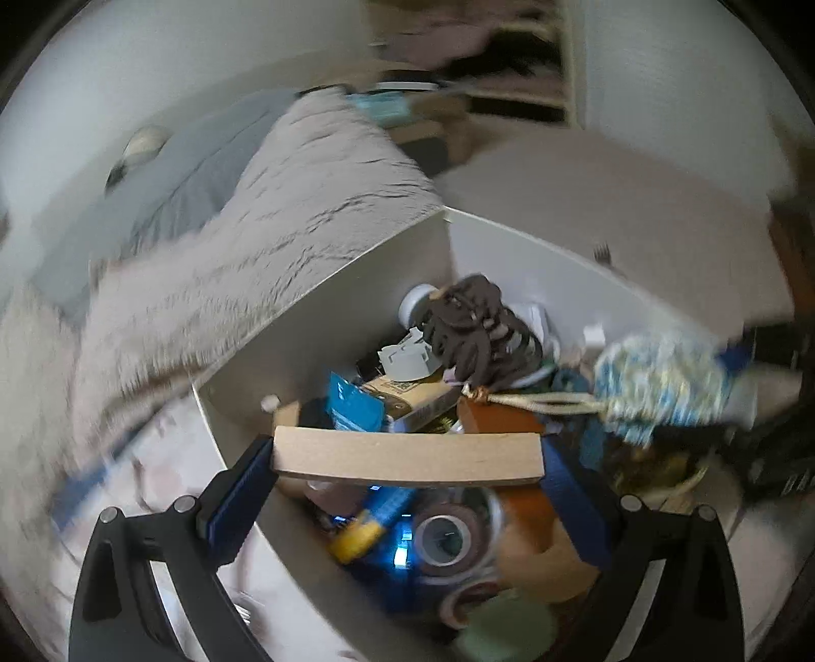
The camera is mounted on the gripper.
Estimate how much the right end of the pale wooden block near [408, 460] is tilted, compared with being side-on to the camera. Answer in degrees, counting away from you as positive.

-1

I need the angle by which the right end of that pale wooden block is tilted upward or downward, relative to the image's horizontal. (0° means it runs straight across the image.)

2° down

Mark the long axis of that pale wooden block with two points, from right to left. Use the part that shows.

[543, 458] and [273, 449]

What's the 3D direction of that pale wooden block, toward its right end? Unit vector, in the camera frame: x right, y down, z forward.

x=1.00, y=0.02, z=-0.03

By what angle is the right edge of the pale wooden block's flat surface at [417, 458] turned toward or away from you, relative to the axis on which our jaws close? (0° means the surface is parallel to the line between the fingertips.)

2° toward

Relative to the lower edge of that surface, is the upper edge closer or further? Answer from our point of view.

Further

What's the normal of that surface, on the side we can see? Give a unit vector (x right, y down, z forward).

x=-0.01, y=-0.56, z=-0.83

